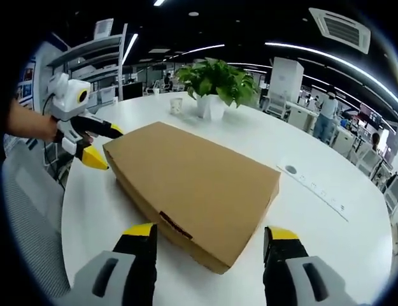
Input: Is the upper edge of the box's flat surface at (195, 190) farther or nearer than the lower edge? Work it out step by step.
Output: Normal (right, down, forward): x=0.02, y=-0.84, z=-0.54
Result: Farther
